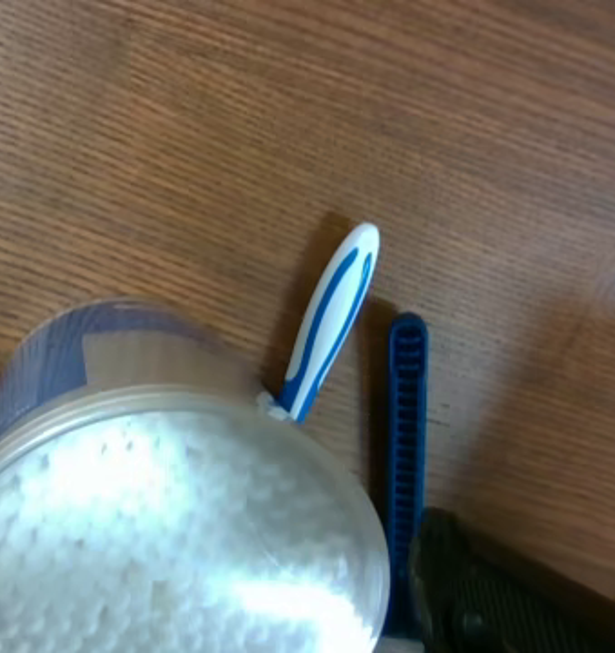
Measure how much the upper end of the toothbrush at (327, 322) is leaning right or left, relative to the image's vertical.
23° right
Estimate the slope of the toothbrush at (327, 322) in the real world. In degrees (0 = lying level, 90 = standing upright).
1°
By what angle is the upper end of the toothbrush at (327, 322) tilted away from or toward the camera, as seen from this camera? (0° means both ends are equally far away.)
7° toward the camera
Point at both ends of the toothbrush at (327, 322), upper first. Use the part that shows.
(369, 224) and (286, 417)
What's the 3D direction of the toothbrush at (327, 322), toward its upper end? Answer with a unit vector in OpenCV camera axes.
[0.38, -0.92, -0.14]
